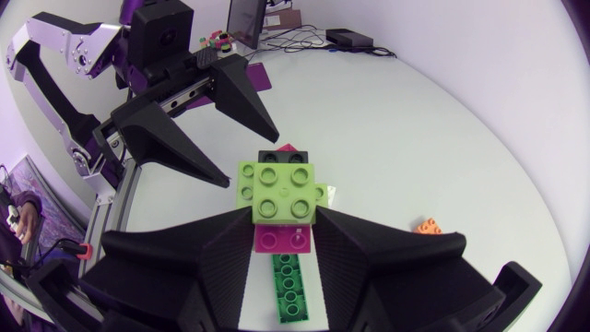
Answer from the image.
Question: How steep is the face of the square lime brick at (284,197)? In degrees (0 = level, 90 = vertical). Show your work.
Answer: Normal (right, down, forward): [0.02, -0.37, -0.93]
Up: [-0.07, -0.67, -0.74]
Result: 21°

